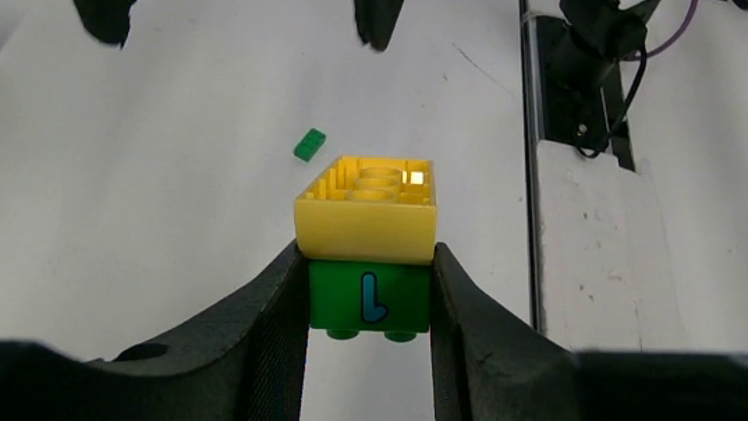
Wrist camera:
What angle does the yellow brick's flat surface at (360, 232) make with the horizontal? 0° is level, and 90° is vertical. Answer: 59°.
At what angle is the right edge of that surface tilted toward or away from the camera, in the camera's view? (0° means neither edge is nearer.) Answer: Toward the camera by 5°.
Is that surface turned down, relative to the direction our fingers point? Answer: No.
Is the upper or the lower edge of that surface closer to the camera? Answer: The upper edge.
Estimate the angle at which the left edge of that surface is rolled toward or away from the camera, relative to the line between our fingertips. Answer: 0°.
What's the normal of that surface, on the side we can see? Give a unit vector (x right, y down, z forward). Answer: (-0.05, 0.47, -0.88)
